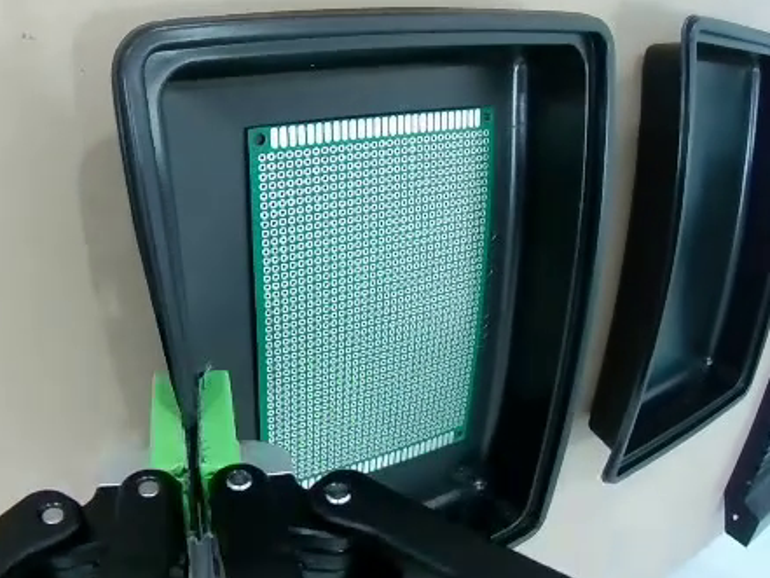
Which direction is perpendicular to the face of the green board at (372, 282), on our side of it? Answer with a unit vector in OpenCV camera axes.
[0.52, 0.34, -0.78]
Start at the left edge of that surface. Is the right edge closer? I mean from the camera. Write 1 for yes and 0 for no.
0
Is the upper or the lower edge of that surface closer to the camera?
the upper edge
